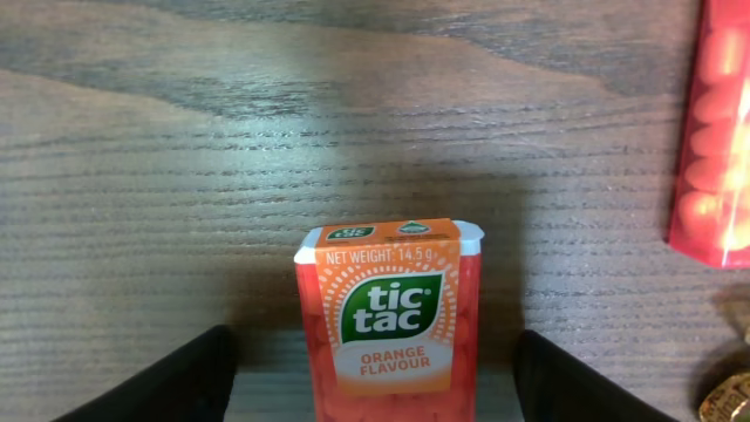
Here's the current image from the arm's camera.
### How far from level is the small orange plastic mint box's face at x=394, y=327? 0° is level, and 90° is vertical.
0°.

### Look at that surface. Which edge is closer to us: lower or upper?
The upper edge.

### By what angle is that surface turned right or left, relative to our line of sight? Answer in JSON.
{"direction": "right", "degrees": 3}

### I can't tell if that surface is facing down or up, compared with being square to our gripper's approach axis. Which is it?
Up.

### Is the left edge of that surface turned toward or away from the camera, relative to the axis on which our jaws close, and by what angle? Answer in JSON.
{"direction": "toward", "degrees": 2}

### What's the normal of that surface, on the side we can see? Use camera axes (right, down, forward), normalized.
(0.00, 0.22, -0.98)

